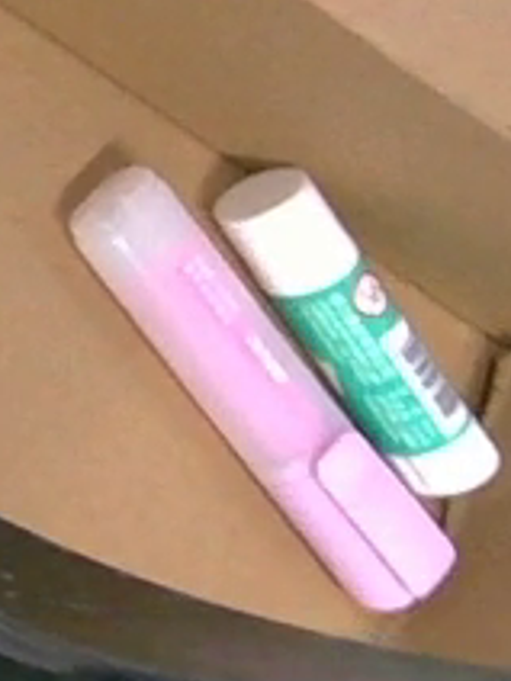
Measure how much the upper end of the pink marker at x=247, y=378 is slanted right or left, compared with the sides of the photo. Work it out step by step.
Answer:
Ends: upper x=100, y=183; lower x=417, y=601
Result: Left by 37 deg.
